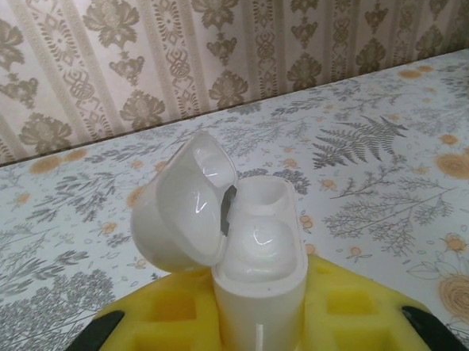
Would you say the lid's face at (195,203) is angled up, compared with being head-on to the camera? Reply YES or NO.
YES
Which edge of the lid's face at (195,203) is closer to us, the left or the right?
left
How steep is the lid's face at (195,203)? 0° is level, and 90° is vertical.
57 deg
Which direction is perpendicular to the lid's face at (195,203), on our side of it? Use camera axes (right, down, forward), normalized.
[0.75, -0.59, -0.30]
